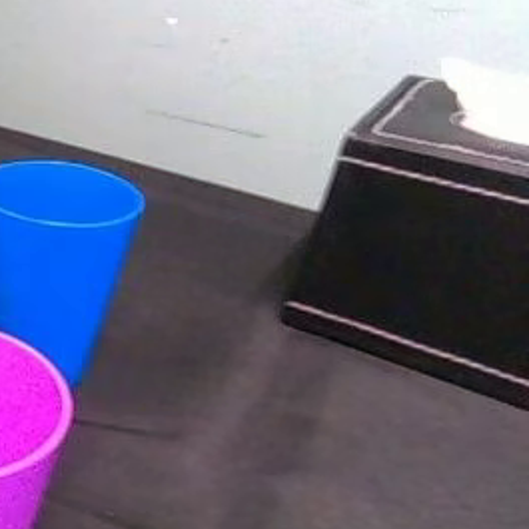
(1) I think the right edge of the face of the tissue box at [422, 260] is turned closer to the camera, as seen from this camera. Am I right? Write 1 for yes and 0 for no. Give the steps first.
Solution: Normal (right, down, forward): x=-0.30, y=0.36, z=-0.88
Result: 1
